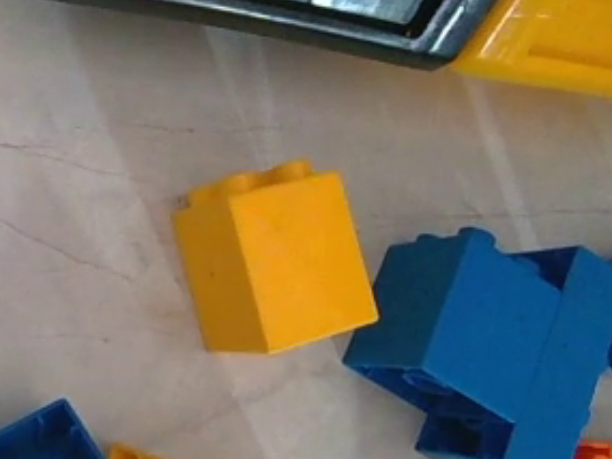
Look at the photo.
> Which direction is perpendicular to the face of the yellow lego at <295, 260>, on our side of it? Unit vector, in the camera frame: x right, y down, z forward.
x=0.52, y=-0.13, z=-0.84
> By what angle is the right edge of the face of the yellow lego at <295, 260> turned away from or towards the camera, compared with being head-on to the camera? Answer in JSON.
{"direction": "away", "degrees": 31}
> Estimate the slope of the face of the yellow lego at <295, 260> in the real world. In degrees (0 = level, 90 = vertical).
2 degrees.
